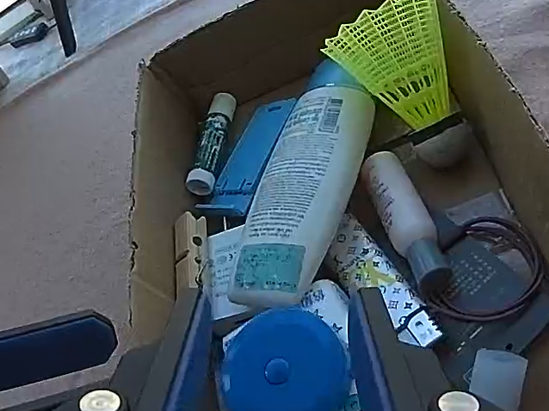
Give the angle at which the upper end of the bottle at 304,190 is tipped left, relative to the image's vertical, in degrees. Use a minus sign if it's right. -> -20
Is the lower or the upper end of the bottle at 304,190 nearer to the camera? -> lower
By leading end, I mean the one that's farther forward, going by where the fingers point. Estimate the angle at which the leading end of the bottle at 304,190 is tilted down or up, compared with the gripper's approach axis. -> 42 degrees up
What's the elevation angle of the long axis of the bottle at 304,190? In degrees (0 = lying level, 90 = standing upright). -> 4 degrees
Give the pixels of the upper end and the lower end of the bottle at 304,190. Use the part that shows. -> 349,67 and 259,312
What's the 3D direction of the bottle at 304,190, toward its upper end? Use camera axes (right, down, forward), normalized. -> x=0.33, y=-0.83, z=0.46
